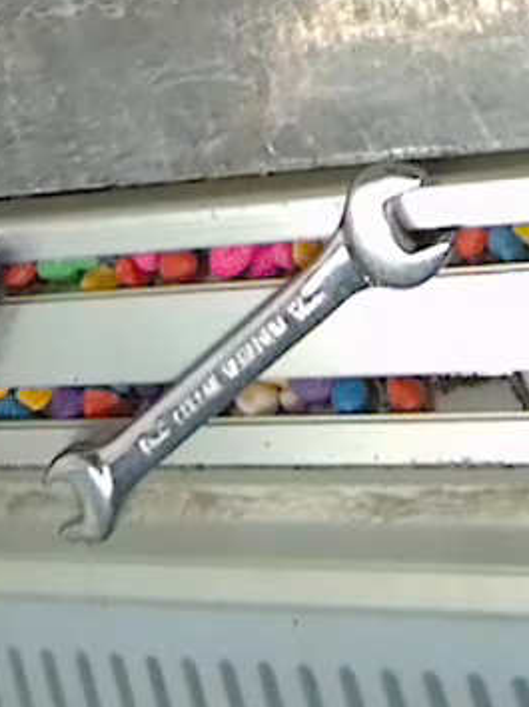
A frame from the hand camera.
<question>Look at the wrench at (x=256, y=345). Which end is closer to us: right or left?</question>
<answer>the right end</answer>
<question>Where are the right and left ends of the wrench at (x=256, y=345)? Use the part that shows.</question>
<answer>(x=432, y=191) and (x=56, y=519)</answer>
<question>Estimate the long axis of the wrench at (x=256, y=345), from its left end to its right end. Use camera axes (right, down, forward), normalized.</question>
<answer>[0.62, -0.43, -0.66]</answer>
